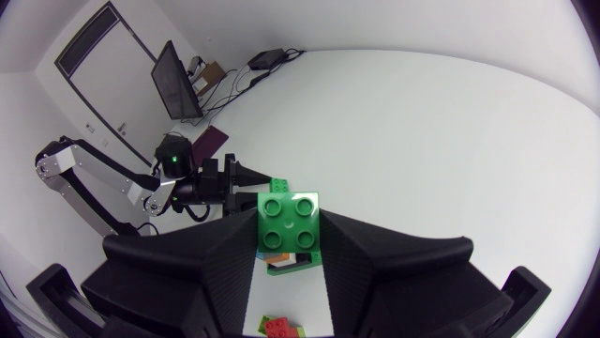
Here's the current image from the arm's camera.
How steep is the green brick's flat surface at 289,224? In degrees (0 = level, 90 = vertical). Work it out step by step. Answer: Normal (right, down, forward): [0.06, -0.23, -0.97]
Up: [-0.46, -0.58, -0.67]
Result: 40°.
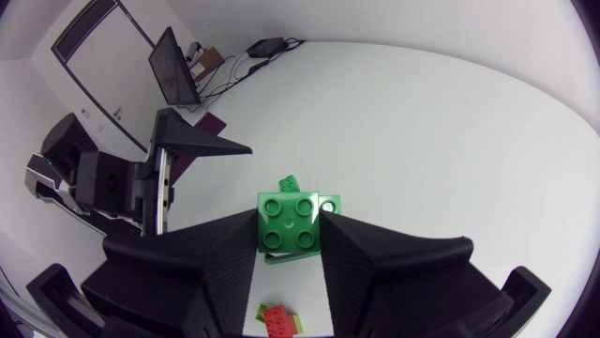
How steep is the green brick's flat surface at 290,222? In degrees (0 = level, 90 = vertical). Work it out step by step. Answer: Normal (right, down, forward): [0.13, -0.15, -0.98]
Up: [-0.42, -0.55, -0.72]
Result: 42°.
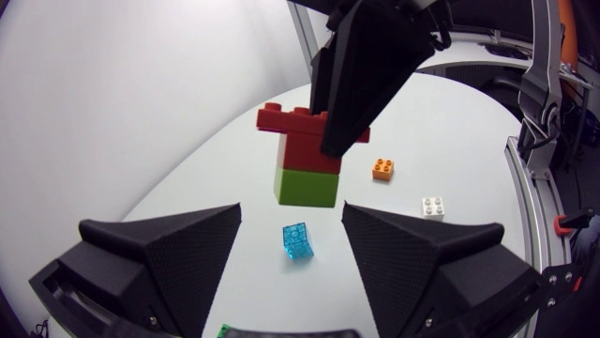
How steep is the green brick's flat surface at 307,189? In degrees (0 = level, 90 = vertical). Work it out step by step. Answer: Normal (right, down, forward): [0.17, 0.15, -0.97]
Up: [-0.27, -0.76, -0.60]
Result: 65°.
